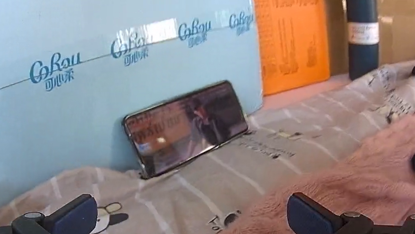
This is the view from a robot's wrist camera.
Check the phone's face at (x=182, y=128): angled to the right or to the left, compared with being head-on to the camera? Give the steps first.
Normal (right, down, forward): (0.53, -0.25, -0.81)
Result: Right.
